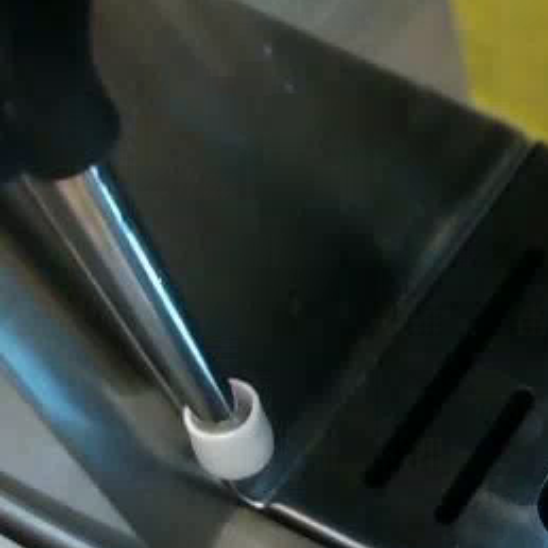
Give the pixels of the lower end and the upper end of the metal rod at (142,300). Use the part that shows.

(217,426) and (62,166)

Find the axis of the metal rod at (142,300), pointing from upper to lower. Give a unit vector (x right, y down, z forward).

[0.19, 0.52, 0.83]

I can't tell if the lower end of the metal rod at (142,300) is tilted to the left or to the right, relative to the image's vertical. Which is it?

right

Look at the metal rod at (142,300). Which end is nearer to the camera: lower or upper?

upper

